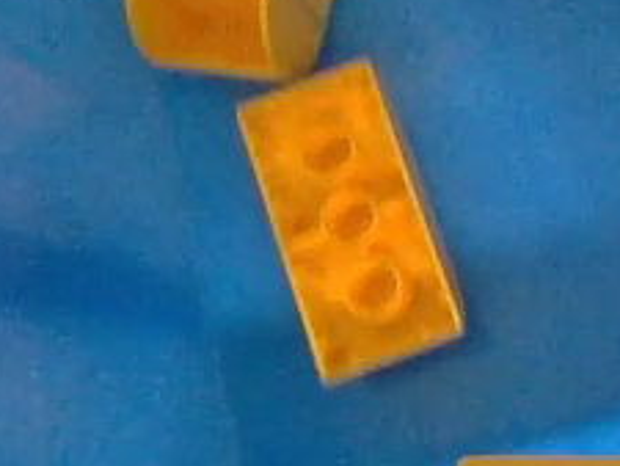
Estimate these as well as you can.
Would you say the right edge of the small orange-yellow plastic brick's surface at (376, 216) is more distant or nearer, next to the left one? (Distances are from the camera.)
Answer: Nearer.
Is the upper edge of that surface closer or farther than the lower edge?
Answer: Farther.
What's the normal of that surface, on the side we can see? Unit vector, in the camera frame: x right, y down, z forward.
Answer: (-0.26, -0.16, -0.95)
